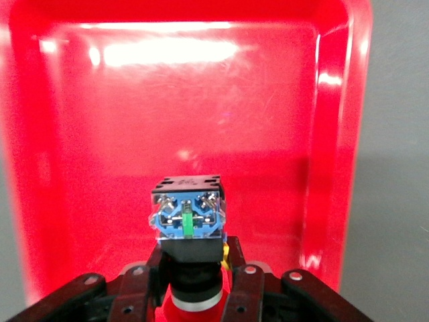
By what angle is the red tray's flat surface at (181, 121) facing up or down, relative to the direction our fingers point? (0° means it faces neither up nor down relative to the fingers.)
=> down by 7°
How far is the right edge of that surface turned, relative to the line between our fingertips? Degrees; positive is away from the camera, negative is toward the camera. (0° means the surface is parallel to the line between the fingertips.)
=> -3
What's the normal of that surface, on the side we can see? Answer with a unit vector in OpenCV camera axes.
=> (-0.06, 0.20, -0.98)
